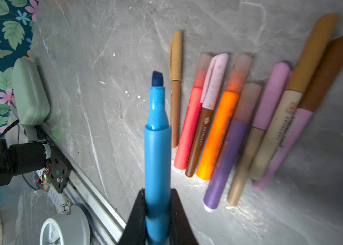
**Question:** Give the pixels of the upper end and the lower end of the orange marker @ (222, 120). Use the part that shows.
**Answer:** (245, 54) and (201, 179)

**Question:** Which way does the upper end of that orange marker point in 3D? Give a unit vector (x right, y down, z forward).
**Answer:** [0.30, -0.94, -0.13]

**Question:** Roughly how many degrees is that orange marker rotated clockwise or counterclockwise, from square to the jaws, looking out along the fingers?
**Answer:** 17 degrees clockwise

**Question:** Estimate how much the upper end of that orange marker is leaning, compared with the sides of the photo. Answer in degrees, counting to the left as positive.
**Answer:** -19

